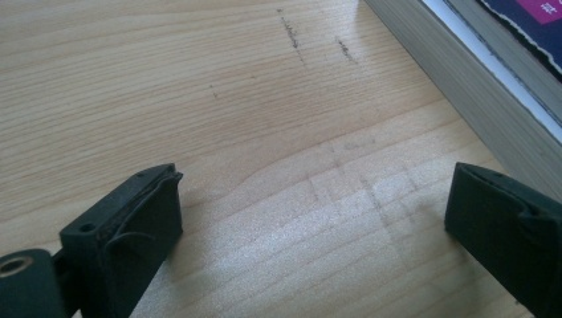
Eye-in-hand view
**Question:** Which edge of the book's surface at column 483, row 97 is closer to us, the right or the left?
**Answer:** Right

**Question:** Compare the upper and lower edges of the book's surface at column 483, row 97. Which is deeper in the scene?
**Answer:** Lower

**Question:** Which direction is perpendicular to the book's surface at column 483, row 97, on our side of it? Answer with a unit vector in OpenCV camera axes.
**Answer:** (-0.93, 0.32, -0.18)

